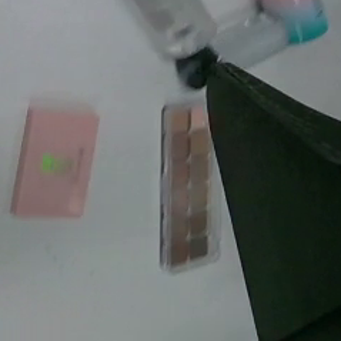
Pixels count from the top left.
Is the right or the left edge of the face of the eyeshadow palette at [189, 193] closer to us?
the left edge
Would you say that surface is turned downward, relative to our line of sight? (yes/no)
yes
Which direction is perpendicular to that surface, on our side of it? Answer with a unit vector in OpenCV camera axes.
x=0.63, y=0.27, z=-0.73
